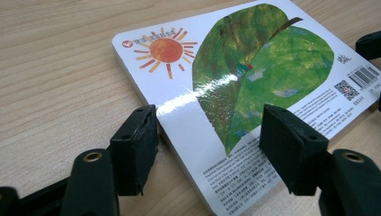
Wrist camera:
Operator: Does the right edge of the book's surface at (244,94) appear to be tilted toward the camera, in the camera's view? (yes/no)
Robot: no
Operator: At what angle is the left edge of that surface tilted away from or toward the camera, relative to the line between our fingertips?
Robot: toward by 10 degrees
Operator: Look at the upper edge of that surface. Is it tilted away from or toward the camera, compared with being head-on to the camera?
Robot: away
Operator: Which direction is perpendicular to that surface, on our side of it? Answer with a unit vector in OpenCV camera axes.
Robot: [0.17, -0.48, -0.86]
